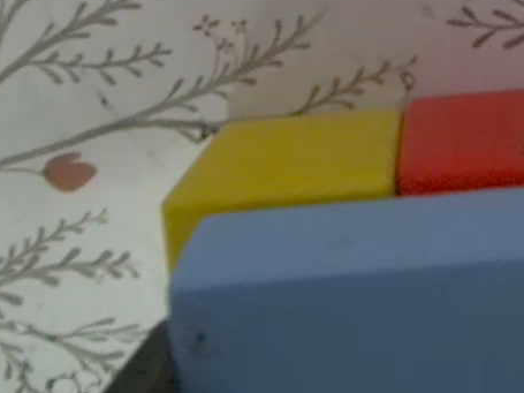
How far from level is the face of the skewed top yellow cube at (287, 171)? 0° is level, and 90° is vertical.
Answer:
87 deg
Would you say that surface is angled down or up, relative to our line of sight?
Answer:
up
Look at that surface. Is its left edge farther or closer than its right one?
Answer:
farther
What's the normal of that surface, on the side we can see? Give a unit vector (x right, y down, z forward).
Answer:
x=-0.15, y=-0.90, z=-0.41
